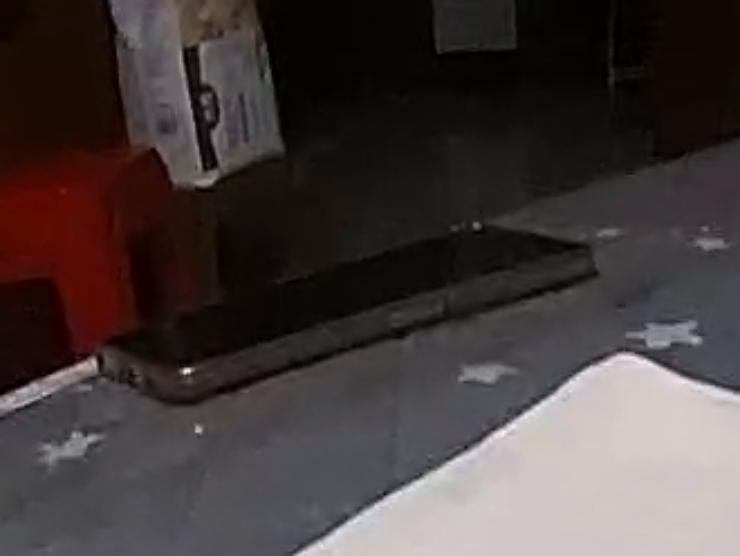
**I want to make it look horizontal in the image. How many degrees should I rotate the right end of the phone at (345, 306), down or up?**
Turn it down by 17 degrees.

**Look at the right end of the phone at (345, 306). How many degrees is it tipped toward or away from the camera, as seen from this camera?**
Away by 24 degrees.

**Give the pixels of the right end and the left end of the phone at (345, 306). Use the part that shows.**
(588, 239) and (105, 383)

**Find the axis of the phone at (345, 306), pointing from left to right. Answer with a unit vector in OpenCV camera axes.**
[0.88, -0.23, 0.41]

